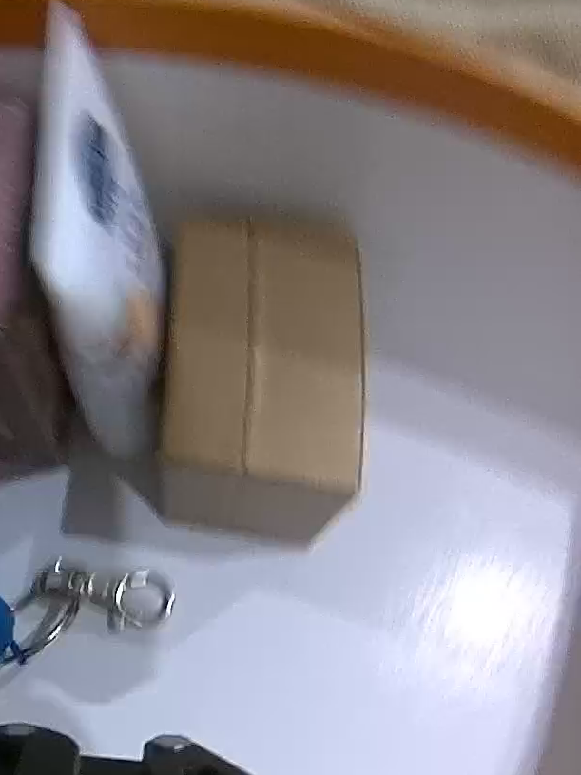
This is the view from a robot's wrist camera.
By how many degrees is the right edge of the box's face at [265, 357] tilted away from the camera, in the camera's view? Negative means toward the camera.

8

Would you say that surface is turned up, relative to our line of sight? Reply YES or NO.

YES

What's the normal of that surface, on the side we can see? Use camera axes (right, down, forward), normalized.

(0.16, -0.36, -0.92)

